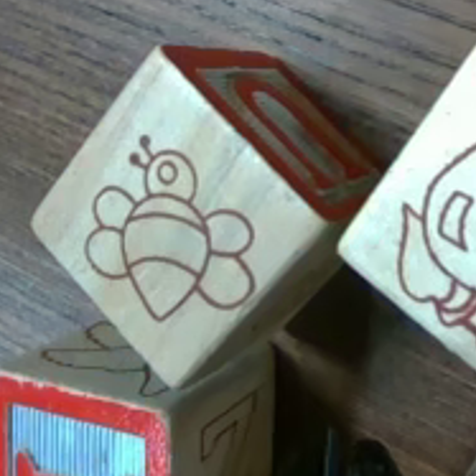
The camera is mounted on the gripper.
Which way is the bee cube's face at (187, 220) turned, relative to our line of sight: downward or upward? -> downward
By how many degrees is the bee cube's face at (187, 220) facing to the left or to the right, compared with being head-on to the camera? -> to the left by 32 deg
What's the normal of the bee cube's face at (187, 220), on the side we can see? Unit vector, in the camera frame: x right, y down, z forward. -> (-0.47, 0.18, -0.86)
